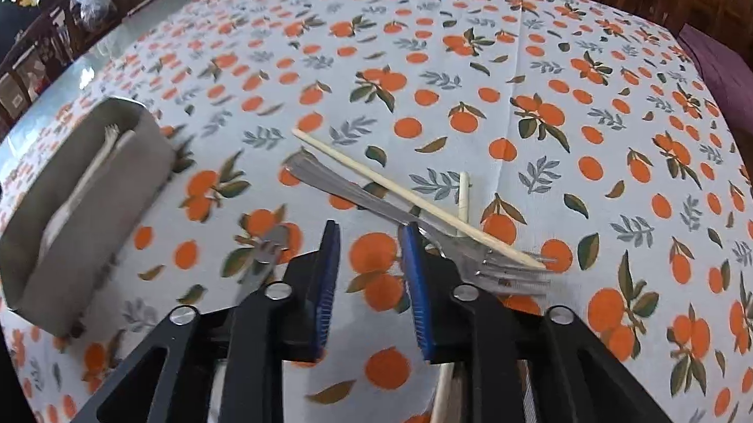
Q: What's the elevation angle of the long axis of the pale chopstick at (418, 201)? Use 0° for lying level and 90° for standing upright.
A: 1°
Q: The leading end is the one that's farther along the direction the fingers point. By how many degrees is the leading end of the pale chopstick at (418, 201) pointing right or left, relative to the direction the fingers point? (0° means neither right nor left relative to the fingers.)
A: 52° left
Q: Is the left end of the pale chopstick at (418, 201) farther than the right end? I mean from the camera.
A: yes
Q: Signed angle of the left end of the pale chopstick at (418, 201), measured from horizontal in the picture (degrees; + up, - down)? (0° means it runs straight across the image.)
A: 29
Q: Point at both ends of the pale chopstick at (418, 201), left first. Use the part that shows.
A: (292, 129) and (543, 270)
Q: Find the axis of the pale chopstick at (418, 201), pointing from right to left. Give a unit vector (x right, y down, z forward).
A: [-0.77, -0.49, 0.41]
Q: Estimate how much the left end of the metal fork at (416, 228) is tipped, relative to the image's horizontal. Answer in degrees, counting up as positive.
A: 29
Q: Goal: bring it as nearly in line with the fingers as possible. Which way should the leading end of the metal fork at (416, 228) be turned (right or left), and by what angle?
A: turn it 55° right
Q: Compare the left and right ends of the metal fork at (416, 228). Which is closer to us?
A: the right end
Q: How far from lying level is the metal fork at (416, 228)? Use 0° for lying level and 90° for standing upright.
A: 0°
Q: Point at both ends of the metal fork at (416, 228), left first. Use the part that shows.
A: (289, 154) and (544, 294)
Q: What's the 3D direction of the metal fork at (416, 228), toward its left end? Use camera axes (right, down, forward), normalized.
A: [-0.80, -0.46, 0.39]
